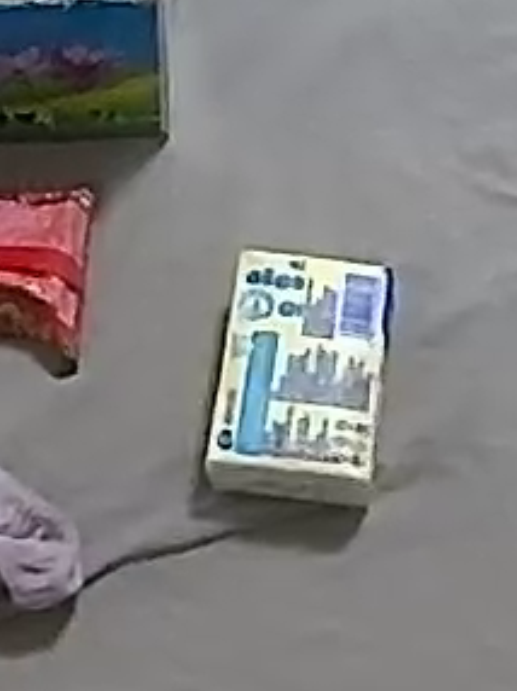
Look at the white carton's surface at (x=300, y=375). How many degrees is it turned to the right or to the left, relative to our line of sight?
to the right by 4°
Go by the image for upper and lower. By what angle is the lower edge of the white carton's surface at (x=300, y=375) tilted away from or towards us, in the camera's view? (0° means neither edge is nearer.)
towards us by 21°
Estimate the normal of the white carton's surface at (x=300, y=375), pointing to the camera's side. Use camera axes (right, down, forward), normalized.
x=0.04, y=-0.38, z=-0.93
